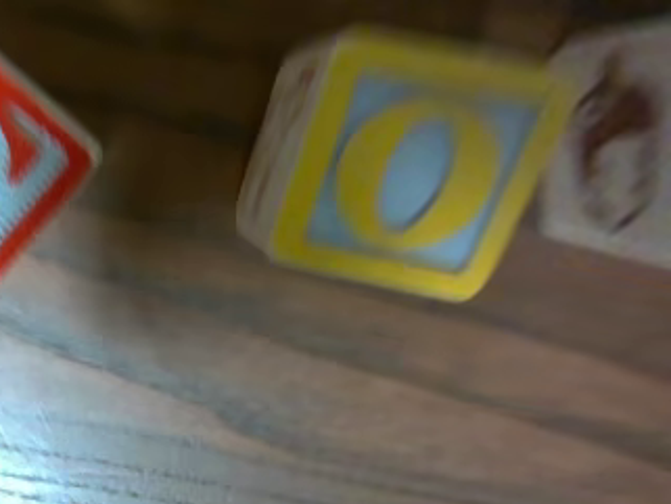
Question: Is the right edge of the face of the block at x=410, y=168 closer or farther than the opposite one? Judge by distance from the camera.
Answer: farther

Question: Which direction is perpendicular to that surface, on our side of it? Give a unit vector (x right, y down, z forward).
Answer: [0.28, 0.18, -0.94]

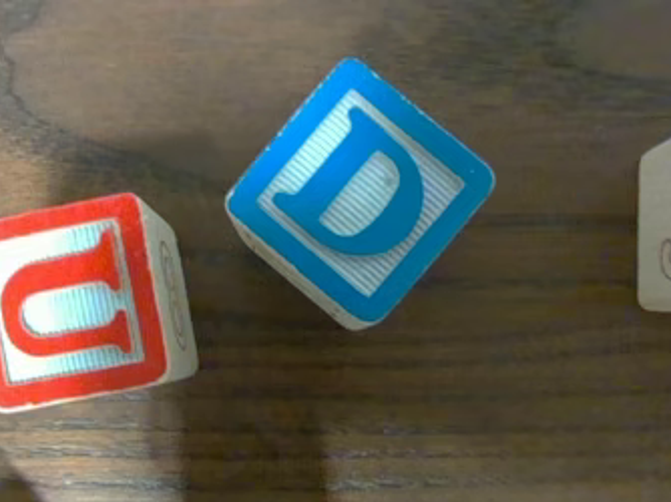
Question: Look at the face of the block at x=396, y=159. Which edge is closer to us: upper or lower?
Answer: the lower edge

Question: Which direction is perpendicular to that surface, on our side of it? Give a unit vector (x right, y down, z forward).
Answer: [0.07, -0.16, -0.99]

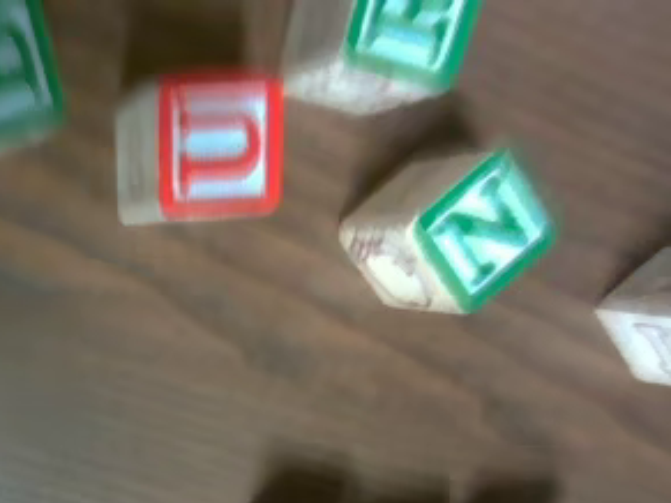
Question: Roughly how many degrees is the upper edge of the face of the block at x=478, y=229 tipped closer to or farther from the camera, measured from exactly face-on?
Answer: closer to the camera by 2°

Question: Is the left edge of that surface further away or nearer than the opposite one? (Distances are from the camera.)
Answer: nearer

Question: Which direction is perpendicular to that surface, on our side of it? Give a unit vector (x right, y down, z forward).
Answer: [0.53, 0.04, -0.85]

